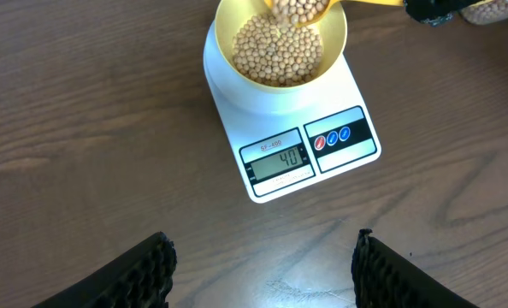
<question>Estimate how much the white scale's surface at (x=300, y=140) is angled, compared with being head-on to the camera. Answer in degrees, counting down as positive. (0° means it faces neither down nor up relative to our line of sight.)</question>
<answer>-7</answer>
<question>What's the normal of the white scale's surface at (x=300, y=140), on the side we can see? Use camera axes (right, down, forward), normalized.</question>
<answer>(0.01, -0.07, -1.00)</answer>
